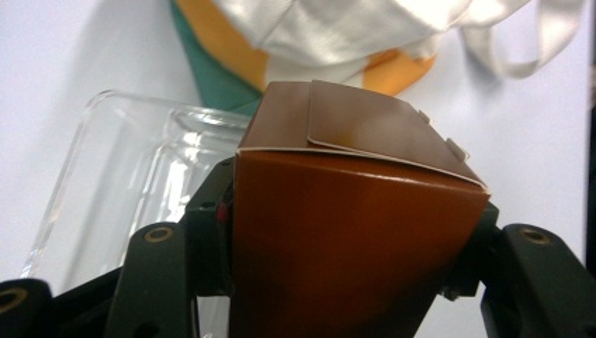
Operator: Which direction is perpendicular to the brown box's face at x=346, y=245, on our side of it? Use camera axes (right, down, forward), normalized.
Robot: (-0.03, 0.45, -0.89)
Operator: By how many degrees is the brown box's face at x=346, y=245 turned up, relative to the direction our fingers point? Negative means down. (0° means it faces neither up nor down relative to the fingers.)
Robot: -10
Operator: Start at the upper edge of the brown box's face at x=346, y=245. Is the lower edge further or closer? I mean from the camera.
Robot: Further
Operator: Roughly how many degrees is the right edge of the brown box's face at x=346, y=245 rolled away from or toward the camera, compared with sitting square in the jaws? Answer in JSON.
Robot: {"direction": "toward", "degrees": 2}
